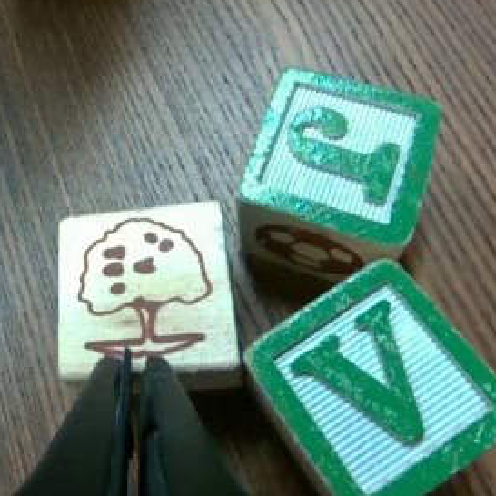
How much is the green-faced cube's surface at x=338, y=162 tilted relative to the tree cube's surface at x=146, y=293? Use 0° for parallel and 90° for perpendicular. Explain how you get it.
Normal (right, down, forward): x=-0.02, y=-0.30, z=-0.95
Other normal: x=0.00, y=-0.31, z=-0.95
Result: 1°.
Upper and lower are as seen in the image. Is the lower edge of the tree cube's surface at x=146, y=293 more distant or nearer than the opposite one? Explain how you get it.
Normal (right, down, forward): x=0.00, y=-0.31, z=-0.95
Result: Nearer.
